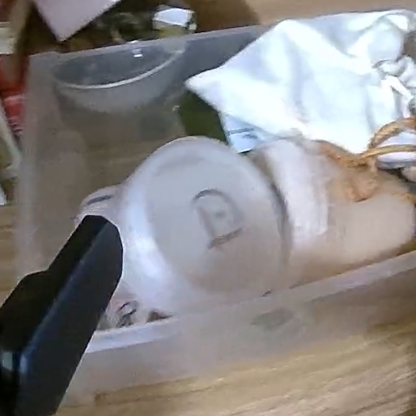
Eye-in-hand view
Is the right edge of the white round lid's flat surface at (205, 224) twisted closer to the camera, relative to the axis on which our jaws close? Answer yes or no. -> No.
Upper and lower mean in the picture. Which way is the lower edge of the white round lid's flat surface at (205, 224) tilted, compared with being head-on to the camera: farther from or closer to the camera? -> Closer to the camera.
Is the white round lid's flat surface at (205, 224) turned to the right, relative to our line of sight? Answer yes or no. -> Yes.
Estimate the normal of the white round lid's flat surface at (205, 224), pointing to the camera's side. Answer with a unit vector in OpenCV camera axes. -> [0.49, -0.34, -0.80]
